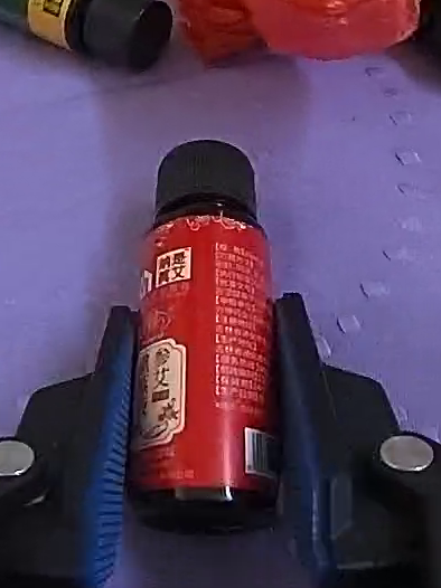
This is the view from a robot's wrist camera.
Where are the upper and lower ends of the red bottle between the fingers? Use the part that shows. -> <209, 140> and <204, 530>
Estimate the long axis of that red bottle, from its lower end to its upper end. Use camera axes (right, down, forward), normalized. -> [0.00, -0.85, 0.53]
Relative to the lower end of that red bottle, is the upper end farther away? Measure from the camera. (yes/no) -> yes
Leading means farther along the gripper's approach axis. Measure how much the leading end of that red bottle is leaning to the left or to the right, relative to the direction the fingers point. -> to the right by 1 degree
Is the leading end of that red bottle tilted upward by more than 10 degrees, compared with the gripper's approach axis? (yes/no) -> yes
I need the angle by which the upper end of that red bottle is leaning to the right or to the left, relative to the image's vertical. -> to the right by 1 degree
